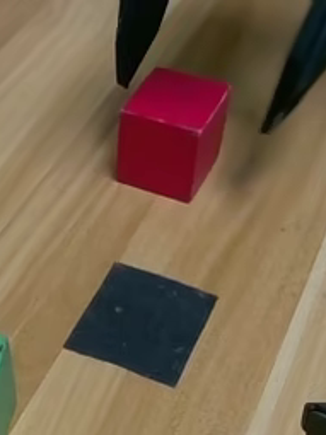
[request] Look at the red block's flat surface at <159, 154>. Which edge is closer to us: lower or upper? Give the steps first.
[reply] Normal (right, down, forward): x=-0.36, y=0.56, z=-0.75
Result: The upper edge
